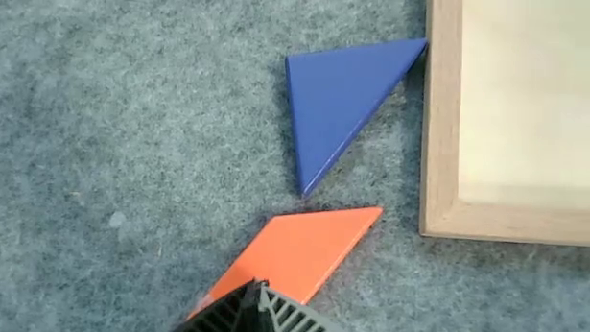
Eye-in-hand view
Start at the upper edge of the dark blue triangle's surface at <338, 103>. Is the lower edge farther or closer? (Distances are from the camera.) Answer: closer
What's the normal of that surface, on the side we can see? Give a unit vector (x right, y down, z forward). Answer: x=-0.07, y=-0.28, z=-0.96
